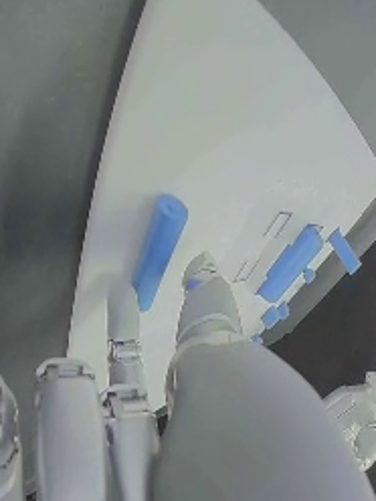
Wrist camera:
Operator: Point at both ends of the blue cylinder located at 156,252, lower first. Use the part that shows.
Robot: 137,307 and 176,198
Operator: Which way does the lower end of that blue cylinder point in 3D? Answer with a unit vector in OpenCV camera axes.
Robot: (-0.40, 0.73, 0.56)
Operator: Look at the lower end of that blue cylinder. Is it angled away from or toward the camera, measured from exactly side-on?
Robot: Away from the camera
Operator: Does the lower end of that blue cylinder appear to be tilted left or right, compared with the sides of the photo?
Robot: Left
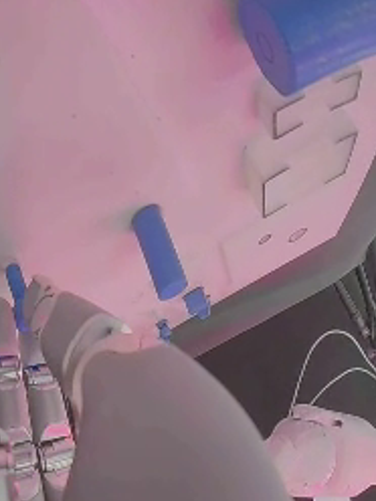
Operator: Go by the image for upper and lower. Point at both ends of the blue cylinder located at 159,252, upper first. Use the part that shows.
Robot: 141,208 and 175,296
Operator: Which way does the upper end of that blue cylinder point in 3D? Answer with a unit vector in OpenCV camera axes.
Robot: (-0.40, -0.76, 0.51)
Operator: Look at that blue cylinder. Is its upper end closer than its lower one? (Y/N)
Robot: N
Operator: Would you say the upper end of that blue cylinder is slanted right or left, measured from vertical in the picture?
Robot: Left
